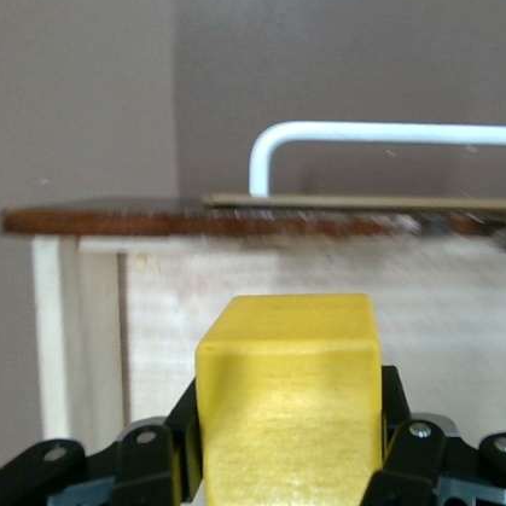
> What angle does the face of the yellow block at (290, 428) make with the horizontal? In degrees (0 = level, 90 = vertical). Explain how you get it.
Normal (right, down, forward): x=-0.17, y=0.11, z=-0.98
Up: x=-0.13, y=0.30, z=-0.94
Result: 12 degrees.
